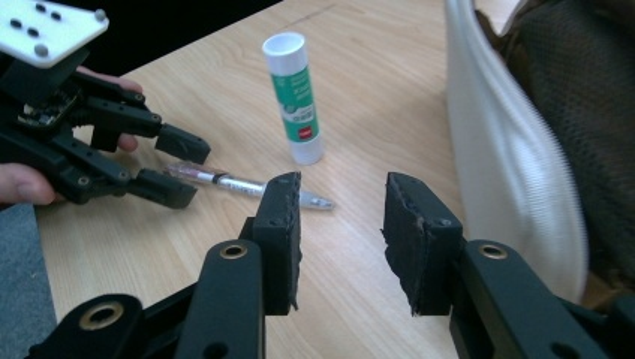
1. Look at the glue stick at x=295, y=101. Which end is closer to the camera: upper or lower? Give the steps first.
Ends: upper x=280, y=33; lower x=309, y=164
Axis, lower to upper (right, down, forward): [-0.13, -0.63, -0.76]
Result: Upper.
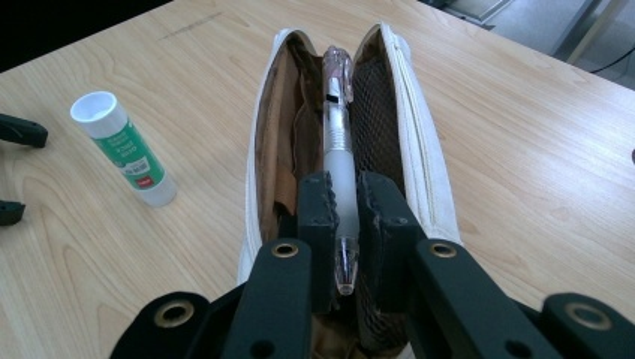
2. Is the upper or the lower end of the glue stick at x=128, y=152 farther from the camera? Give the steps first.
Ends: lower x=165, y=204; upper x=87, y=94
Axis, upper to lower (right, down, forward): [0.01, 0.60, 0.80]
Result: Lower.
